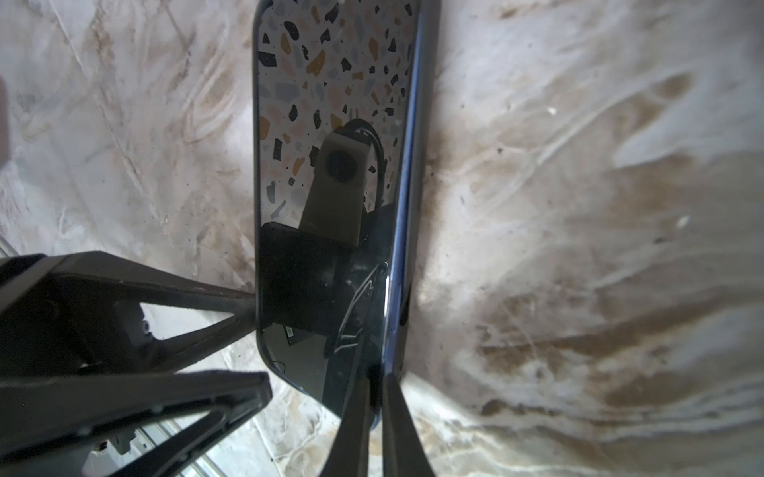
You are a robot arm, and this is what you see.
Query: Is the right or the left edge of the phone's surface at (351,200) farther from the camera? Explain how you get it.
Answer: Normal (right, down, forward): x=-0.42, y=0.15, z=-0.90
Result: left
